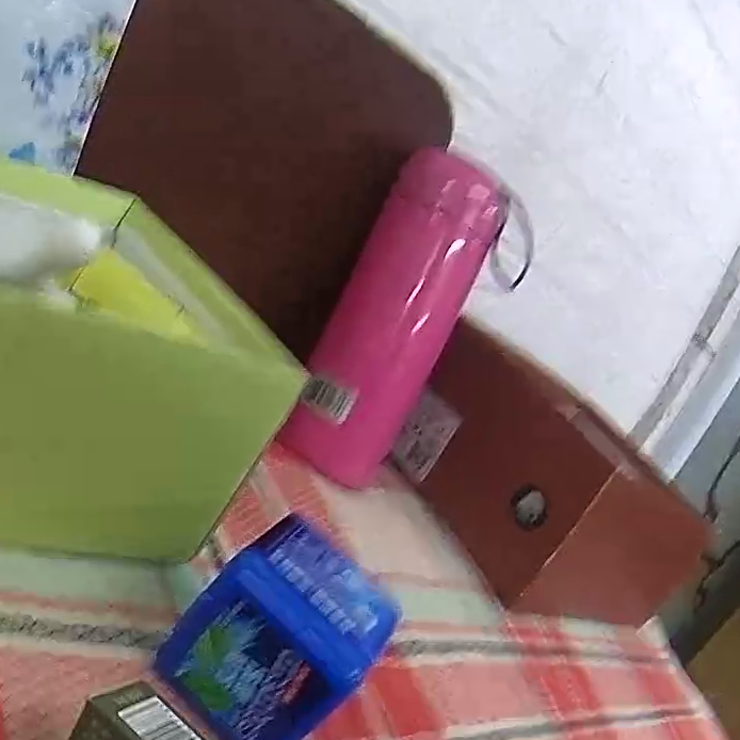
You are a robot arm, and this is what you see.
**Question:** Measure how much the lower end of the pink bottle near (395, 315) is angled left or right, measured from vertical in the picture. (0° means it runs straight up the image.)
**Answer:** left by 25°

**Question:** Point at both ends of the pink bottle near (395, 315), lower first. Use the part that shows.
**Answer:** (318, 469) and (463, 158)

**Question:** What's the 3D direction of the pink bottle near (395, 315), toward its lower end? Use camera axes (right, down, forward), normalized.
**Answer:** x=-0.48, y=0.88, z=-0.01

